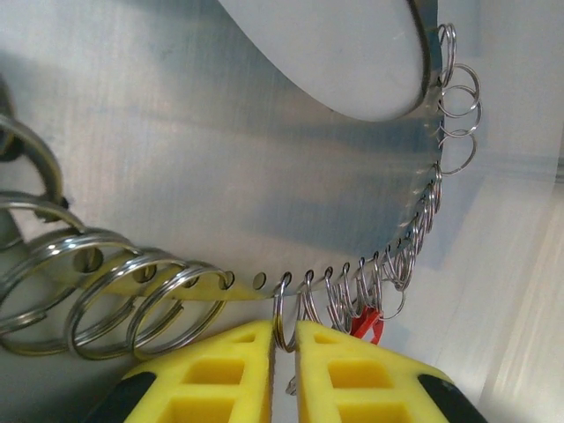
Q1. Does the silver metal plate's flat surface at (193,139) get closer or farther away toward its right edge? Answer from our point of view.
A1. farther away

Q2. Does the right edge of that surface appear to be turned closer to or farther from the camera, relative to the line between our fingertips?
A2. farther

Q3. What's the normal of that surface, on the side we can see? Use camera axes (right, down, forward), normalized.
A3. [0.72, 0.21, -0.66]

